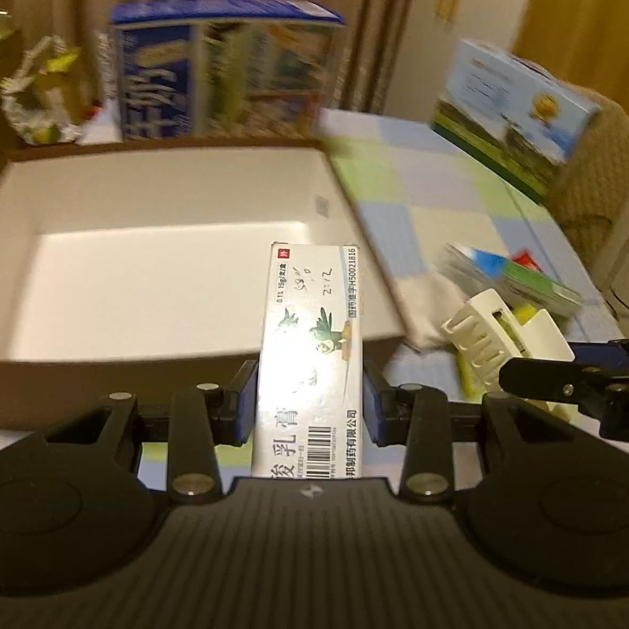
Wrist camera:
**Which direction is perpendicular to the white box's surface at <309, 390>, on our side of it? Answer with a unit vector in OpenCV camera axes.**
(0.02, -0.34, -0.94)

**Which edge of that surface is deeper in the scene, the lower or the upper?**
upper

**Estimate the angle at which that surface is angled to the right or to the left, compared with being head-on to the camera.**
1 degree right

